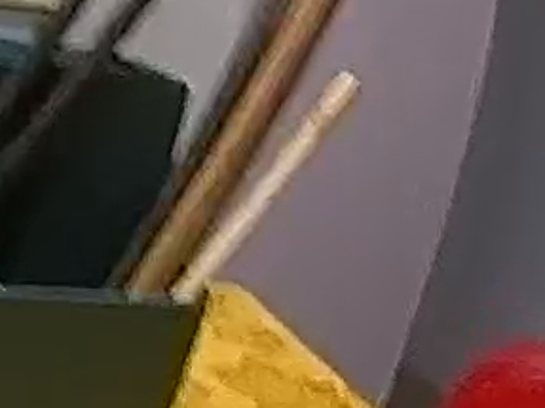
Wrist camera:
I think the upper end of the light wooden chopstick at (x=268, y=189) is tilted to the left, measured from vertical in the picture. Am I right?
No

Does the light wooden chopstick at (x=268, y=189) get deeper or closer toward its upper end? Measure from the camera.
Deeper

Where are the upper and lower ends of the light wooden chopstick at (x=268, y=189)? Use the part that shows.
(x=353, y=74) and (x=178, y=301)

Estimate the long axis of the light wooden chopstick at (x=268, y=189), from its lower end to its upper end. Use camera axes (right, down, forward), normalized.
x=0.65, y=-0.73, z=0.21

